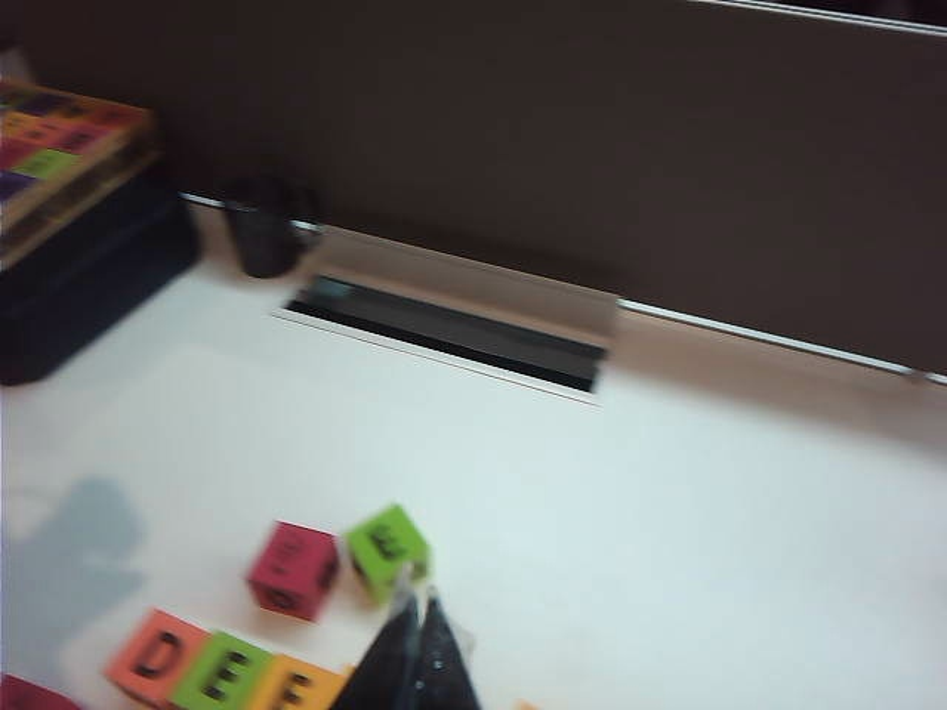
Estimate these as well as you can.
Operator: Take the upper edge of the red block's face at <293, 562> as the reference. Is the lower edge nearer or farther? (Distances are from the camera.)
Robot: nearer
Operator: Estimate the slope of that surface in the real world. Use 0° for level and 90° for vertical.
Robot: 1 degree
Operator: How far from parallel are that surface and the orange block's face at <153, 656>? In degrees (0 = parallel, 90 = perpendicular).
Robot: 2 degrees
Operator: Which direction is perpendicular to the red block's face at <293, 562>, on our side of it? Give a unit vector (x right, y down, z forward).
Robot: [0.00, -0.69, -0.73]
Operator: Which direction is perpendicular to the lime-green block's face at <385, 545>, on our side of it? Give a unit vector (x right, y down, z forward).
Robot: [0.01, -0.68, -0.73]
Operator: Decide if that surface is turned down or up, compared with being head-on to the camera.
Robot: up
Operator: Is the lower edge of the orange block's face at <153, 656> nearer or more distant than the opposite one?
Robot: nearer
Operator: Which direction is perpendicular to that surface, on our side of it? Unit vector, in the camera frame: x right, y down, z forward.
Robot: [0.03, -0.70, -0.72]
